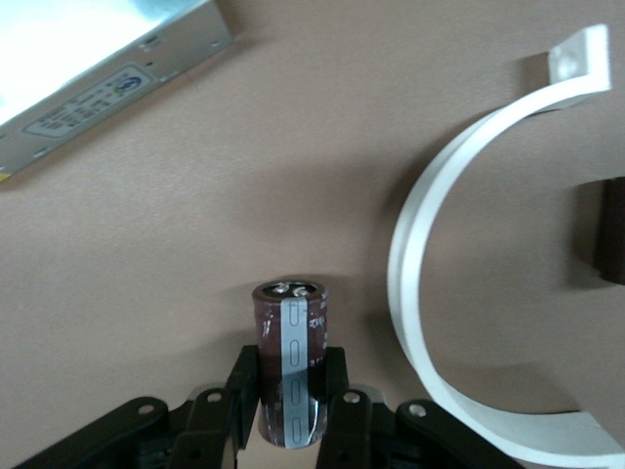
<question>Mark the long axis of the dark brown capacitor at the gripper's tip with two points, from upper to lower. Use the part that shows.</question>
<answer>(x=290, y=280) and (x=293, y=448)</answer>
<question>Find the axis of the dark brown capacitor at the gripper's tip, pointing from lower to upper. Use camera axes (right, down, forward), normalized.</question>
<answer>[-0.01, -0.99, -0.12]</answer>
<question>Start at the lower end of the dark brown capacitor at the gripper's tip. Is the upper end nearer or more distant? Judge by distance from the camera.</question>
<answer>Nearer.</answer>
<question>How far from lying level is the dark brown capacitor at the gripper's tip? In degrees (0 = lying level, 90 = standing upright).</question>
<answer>1 deg.</answer>
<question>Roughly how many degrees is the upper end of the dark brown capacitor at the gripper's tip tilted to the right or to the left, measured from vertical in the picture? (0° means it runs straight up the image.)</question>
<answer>1 deg left.</answer>
